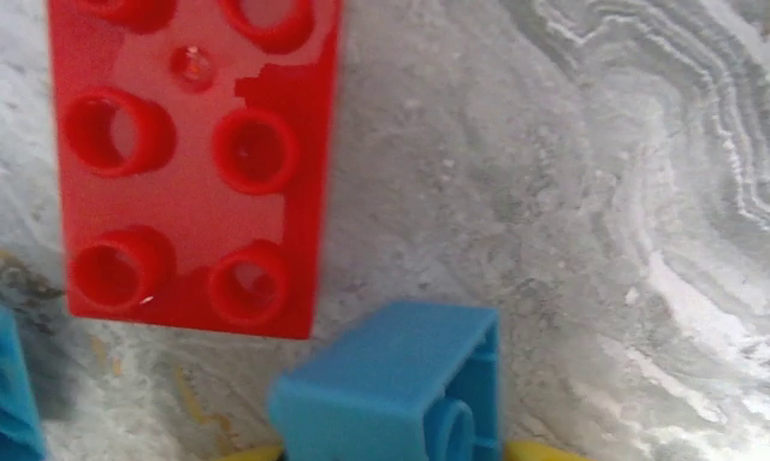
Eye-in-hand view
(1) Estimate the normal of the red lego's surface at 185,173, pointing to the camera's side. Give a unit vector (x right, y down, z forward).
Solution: (0.02, 0.16, -0.99)
